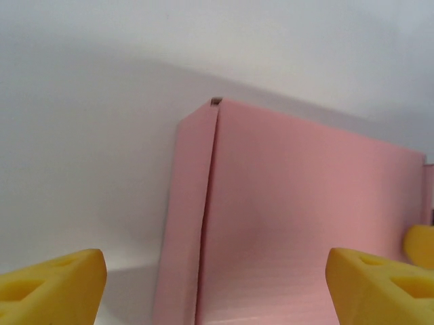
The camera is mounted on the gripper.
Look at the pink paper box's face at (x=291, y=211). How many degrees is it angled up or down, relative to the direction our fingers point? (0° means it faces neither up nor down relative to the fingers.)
28 degrees up
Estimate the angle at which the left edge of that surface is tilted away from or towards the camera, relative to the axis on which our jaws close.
26 degrees towards
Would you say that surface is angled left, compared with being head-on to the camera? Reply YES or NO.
NO
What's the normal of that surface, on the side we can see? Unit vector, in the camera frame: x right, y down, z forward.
(0.43, -0.04, -0.90)
